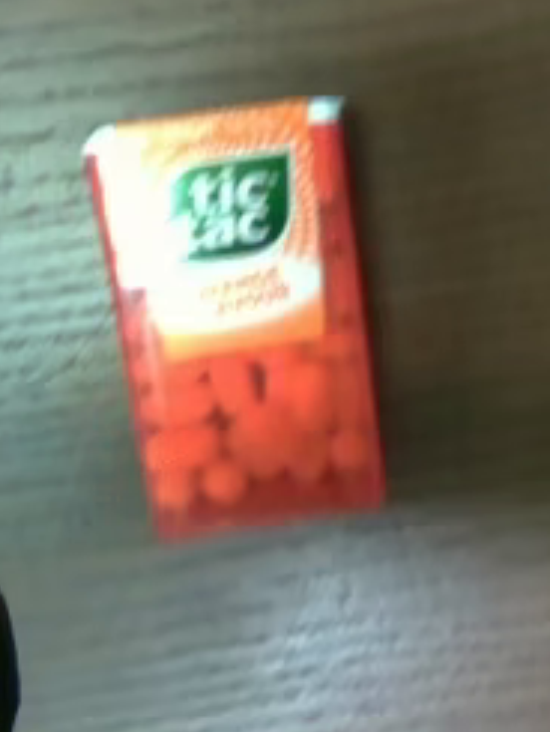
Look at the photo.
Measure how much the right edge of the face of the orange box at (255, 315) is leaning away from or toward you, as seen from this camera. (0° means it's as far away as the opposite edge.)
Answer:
away by 2°
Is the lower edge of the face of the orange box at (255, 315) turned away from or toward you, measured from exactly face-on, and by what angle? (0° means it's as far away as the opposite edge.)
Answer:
away by 7°
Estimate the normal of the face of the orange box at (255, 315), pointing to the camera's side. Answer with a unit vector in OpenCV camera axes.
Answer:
x=0.06, y=0.17, z=-0.98
